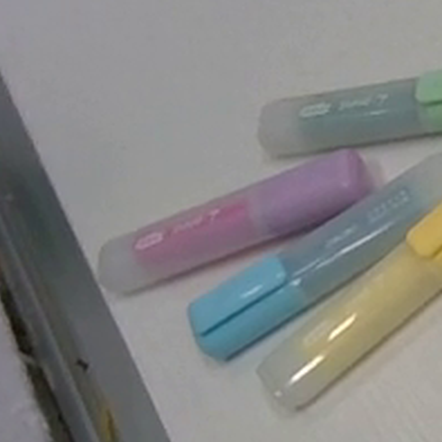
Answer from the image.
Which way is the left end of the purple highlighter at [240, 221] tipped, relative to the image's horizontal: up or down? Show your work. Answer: Ends: left [98, 276]; right [369, 171]
Result: down
